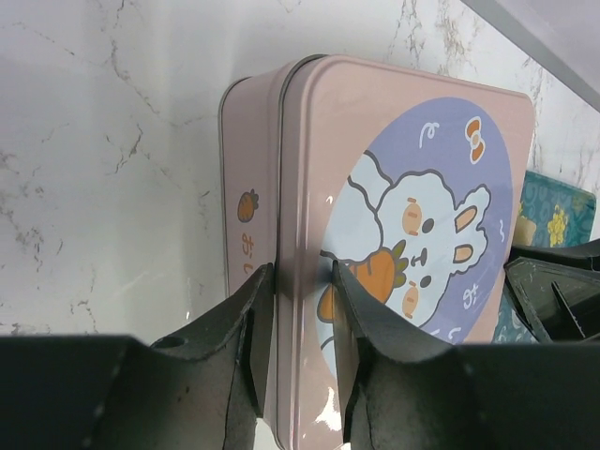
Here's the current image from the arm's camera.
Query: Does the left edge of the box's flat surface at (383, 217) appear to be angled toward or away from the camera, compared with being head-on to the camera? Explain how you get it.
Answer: Normal (right, down, forward): (0.58, 0.21, -0.78)
Result: Toward the camera
